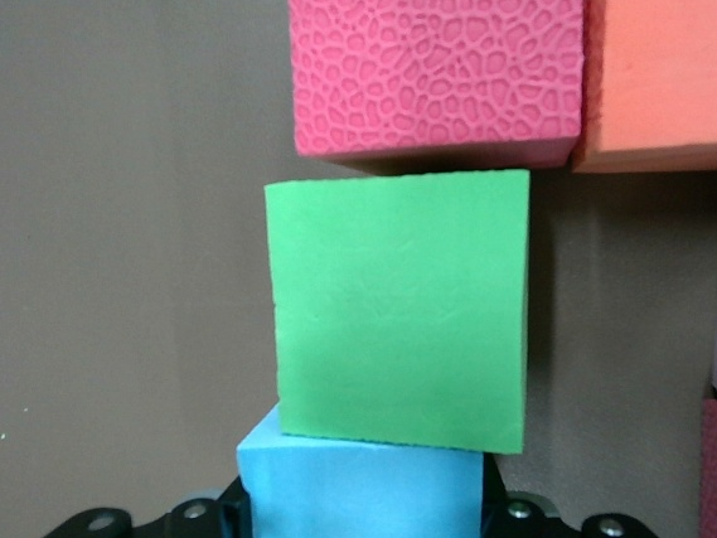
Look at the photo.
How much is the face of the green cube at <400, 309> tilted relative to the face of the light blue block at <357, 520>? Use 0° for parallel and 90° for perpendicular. 9 degrees
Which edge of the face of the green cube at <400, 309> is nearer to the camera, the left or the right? the right edge
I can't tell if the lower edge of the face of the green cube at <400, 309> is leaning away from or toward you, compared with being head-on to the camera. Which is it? away from me
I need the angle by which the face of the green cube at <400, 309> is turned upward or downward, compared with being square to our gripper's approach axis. downward by 5 degrees
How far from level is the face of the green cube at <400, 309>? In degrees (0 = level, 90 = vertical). 1 degree
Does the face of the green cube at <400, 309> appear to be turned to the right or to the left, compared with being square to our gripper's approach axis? to the left
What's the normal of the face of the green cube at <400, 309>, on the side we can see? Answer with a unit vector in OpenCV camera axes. [-0.32, 0.11, -0.94]
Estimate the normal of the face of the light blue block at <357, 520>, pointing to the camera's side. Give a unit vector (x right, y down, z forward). [-0.18, 0.09, -0.98]
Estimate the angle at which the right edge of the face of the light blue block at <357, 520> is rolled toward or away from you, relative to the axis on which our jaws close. toward me by 5 degrees
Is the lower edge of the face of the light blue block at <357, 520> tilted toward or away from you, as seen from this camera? away from me
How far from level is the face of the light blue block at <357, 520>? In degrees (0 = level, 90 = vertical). 9 degrees
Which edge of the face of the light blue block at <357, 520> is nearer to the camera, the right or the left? the right edge
